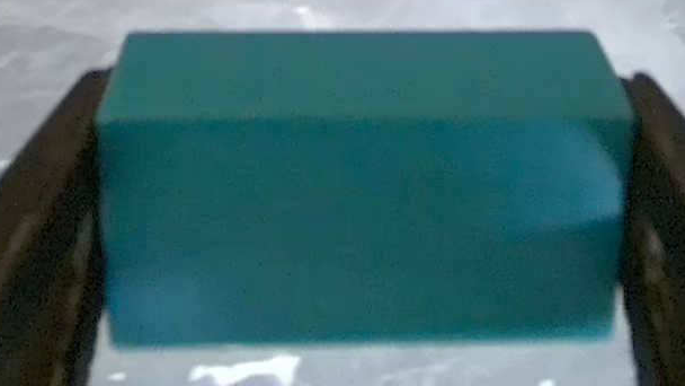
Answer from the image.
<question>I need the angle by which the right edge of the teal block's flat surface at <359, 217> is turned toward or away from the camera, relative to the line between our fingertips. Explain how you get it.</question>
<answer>Normal (right, down, forward): x=0.01, y=0.64, z=-0.77
Line between the fingertips: x=1.00, y=0.00, z=-0.01
Result: 1° away</answer>
